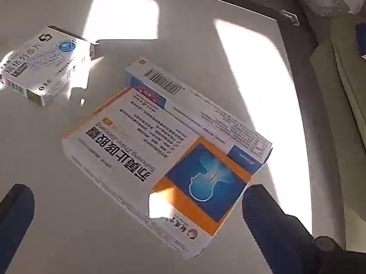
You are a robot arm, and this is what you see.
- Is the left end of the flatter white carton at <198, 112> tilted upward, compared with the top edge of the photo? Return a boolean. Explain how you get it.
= Ends: left <128, 64>; right <266, 160>
Result: True
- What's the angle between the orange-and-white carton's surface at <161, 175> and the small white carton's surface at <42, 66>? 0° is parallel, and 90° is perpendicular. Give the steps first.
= Normal (right, down, forward): [0.20, -0.52, -0.83]
Other normal: [0.25, -0.54, -0.81]
Result: 4°.
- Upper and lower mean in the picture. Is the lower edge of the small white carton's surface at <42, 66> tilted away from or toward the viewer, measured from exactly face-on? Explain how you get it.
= Normal (right, down, forward): [0.25, -0.54, -0.81]
Result: Toward the viewer.
